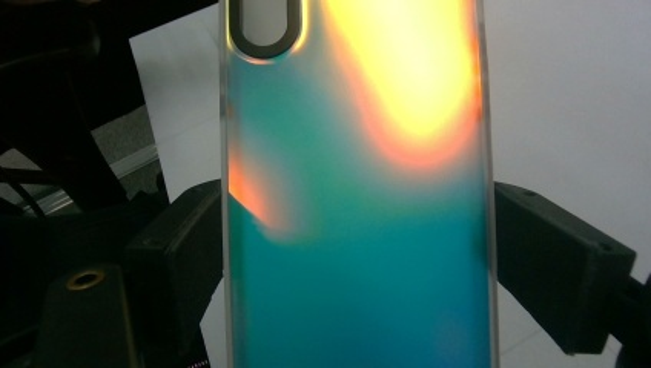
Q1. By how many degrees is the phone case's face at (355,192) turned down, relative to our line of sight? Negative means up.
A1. 2

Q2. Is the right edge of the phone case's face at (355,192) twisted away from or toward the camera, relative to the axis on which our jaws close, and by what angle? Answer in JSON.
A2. {"direction": "away", "degrees": 2}

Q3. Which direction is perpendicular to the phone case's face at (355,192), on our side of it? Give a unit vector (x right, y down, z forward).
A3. x=0.04, y=0.01, z=-1.00

